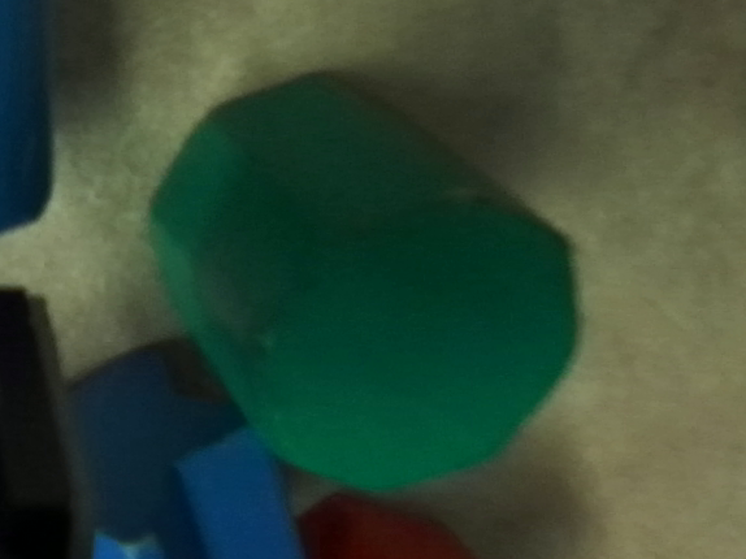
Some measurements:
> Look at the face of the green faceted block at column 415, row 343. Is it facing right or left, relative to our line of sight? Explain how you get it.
Normal (right, down, forward): [0.40, 0.41, -0.82]
Result: Right.
